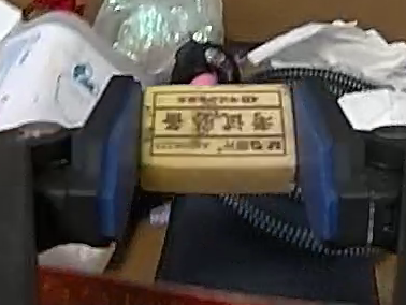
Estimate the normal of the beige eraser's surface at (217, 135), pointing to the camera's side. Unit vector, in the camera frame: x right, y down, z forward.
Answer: (-0.03, -0.67, -0.75)
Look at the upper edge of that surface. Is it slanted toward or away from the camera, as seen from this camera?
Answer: Away.
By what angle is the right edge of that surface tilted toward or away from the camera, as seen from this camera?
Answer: 1° toward.
